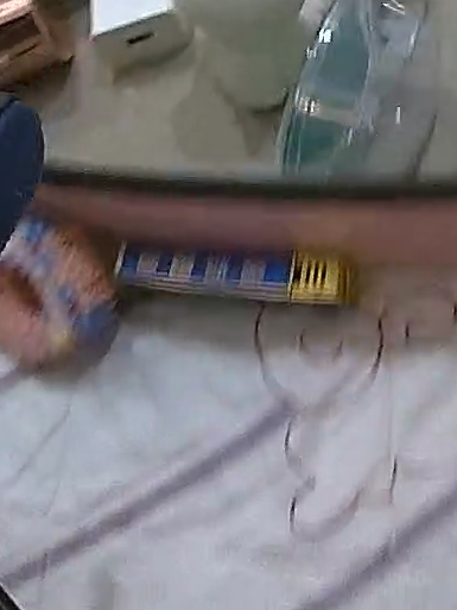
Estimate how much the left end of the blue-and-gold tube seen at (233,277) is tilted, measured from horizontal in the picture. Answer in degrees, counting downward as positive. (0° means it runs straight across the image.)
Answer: -5
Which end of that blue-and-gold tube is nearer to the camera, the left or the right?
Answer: The right end
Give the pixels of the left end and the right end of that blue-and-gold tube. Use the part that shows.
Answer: (114,264) and (353,283)
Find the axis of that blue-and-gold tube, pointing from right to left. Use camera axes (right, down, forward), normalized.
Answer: (-0.92, -0.08, 0.38)
